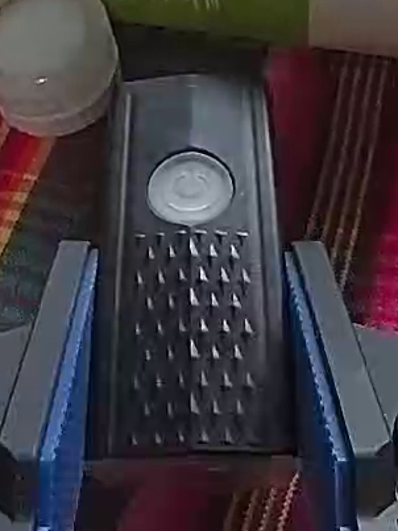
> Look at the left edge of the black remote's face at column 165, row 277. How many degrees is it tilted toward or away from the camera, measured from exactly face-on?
7° away
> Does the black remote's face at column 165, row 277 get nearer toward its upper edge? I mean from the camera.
No
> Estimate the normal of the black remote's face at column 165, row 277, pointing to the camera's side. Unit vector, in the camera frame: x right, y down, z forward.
(-0.08, -0.43, -0.90)
